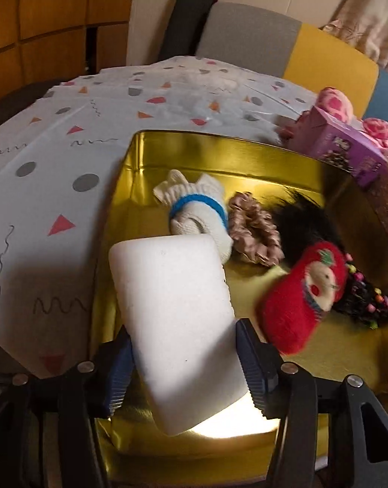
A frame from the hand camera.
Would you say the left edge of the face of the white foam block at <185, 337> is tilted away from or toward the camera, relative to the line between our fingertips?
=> Toward
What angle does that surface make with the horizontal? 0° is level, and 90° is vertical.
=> 20°
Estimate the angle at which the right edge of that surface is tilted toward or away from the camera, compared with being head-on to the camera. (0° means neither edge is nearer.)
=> 20° away
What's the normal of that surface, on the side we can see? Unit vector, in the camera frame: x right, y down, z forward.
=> (0.37, -0.29, -0.88)
